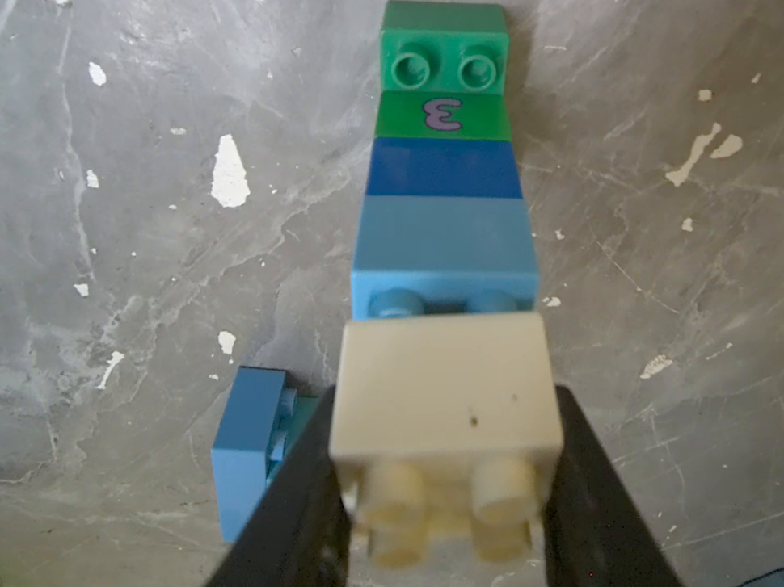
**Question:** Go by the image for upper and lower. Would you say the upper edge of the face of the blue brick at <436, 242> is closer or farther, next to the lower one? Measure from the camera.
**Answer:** Farther

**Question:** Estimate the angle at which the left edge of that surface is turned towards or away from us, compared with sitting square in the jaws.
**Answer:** Towards us by 3 degrees

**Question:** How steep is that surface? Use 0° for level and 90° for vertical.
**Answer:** 87 degrees

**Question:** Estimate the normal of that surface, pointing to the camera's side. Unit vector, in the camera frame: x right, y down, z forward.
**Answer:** [0.00, -0.62, -0.78]

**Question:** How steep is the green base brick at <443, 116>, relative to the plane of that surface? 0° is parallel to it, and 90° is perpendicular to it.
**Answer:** 0 degrees

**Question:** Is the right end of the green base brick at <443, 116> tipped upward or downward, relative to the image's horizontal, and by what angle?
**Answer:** Downward by 4 degrees

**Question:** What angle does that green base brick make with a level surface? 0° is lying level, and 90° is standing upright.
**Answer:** 2 degrees

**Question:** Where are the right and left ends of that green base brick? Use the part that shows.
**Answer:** <511, 121> and <375, 112>

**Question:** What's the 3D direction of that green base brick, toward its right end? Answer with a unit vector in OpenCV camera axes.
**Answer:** [0.99, 0.07, -0.07]

